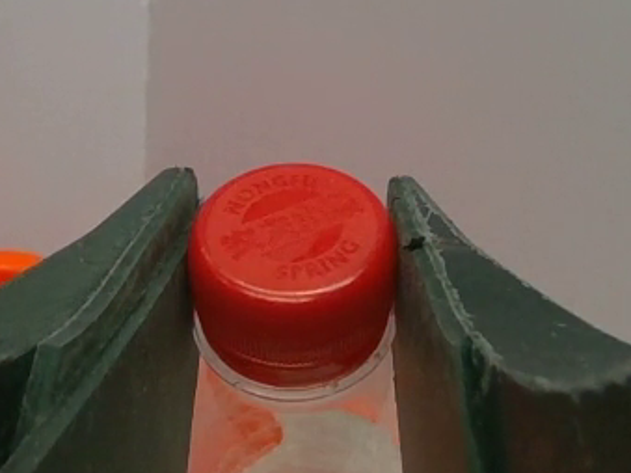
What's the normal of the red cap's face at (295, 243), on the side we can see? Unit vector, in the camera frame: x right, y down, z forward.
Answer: [-0.03, -0.63, -0.78]
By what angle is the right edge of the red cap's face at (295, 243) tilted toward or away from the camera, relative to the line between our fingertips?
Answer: 1° toward the camera
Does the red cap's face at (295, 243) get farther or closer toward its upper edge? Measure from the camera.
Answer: farther
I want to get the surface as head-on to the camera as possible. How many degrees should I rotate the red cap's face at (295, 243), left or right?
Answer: turn it 4° right
